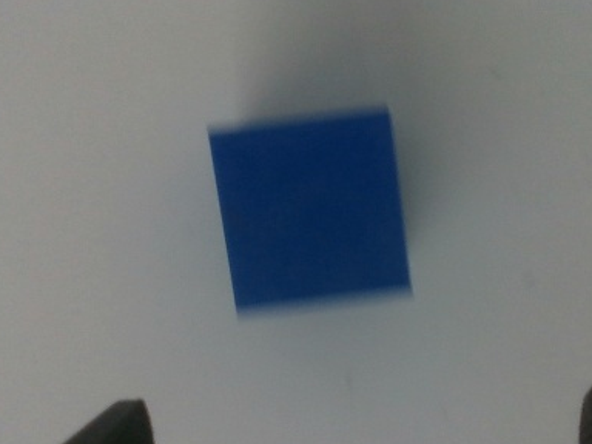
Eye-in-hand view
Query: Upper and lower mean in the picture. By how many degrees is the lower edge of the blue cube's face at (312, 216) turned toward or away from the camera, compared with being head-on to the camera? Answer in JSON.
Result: {"direction": "away", "degrees": 2}
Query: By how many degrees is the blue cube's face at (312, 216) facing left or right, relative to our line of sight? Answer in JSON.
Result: {"direction": "left", "degrees": 2}
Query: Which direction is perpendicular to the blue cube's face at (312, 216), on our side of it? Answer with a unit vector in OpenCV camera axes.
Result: x=-0.06, y=0.04, z=-1.00
